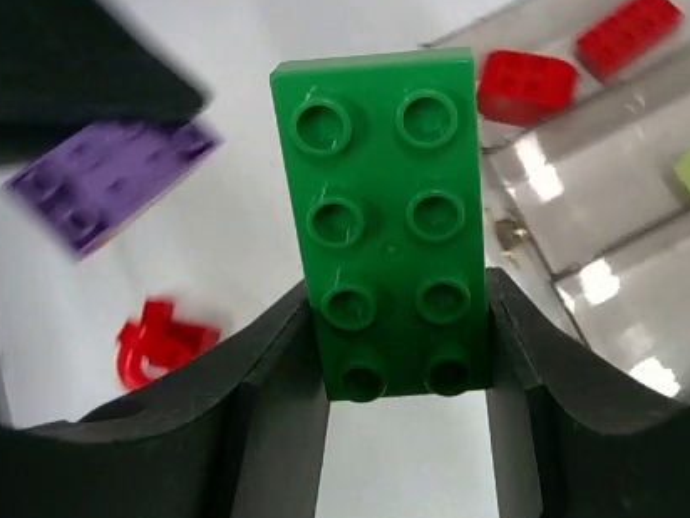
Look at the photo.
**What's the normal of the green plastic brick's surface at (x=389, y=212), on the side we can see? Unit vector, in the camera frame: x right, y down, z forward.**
[-0.09, 0.44, -0.90]

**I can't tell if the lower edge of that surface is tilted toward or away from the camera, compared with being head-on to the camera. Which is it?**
Away

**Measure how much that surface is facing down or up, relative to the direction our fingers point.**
29° up

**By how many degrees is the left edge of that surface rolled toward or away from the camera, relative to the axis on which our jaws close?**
2° toward

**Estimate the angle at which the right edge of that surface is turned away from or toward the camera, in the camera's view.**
2° toward

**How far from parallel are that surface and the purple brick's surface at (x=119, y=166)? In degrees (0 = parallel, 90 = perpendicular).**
46°

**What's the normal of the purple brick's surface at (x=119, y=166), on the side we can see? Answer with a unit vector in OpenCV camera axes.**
[0.39, -0.18, -0.90]

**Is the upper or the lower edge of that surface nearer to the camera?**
Lower

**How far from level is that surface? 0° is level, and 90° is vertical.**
41°

